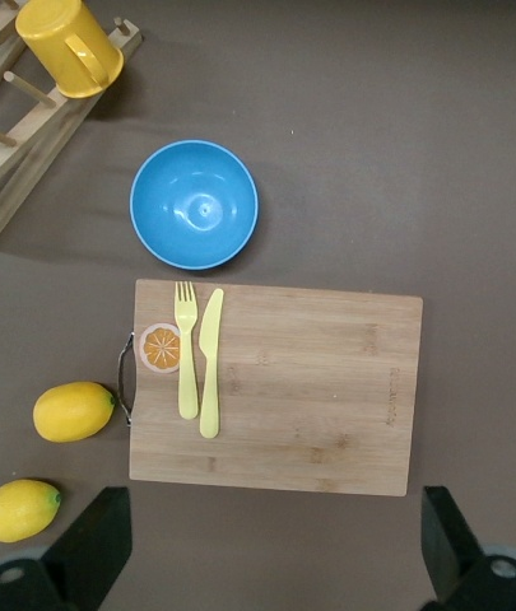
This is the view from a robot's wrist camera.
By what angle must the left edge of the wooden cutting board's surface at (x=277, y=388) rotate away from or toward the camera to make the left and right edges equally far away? Turn it toward the camera by 3°.
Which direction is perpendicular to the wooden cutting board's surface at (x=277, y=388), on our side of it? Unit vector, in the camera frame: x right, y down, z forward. x=-0.08, y=0.06, z=-0.99
